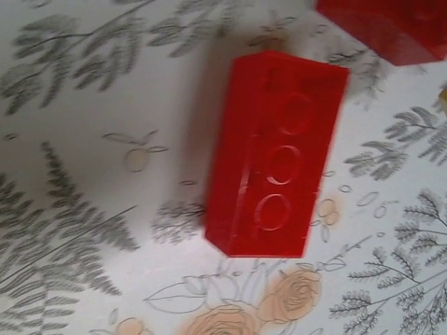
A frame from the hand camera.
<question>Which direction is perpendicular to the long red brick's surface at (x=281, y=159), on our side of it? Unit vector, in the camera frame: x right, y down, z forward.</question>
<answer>x=0.43, y=0.14, z=-0.89</answer>
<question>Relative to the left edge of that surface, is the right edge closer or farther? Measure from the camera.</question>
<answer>Farther.</answer>
